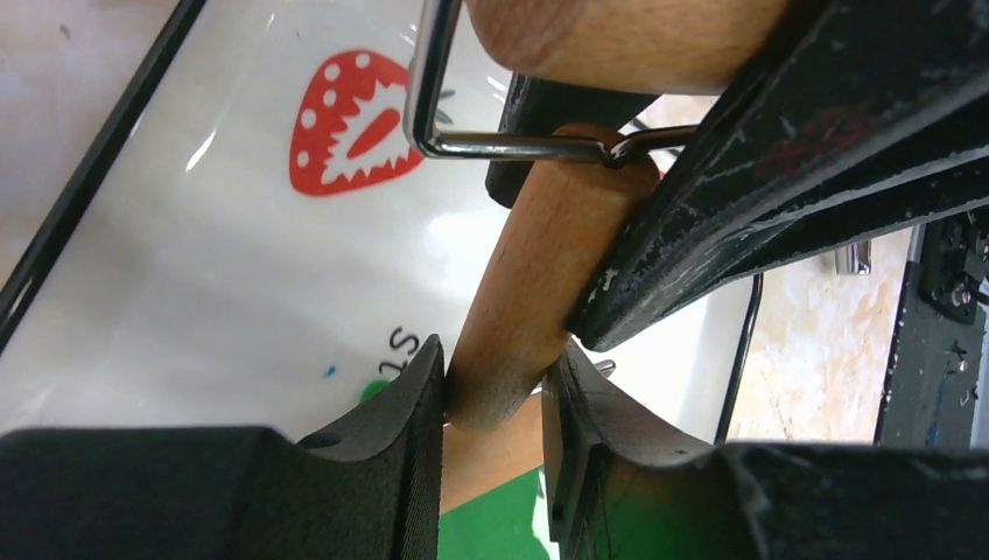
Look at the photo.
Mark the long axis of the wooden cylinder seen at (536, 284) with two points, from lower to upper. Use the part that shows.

(464, 430) and (609, 136)

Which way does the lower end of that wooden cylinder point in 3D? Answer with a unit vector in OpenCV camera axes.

(-0.27, 0.67, 0.70)

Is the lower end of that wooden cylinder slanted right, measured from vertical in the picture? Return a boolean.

False

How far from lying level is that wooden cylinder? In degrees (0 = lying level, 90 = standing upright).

50 degrees

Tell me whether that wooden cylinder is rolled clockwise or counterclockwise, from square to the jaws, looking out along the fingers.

Clockwise

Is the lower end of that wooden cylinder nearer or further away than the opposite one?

Further away

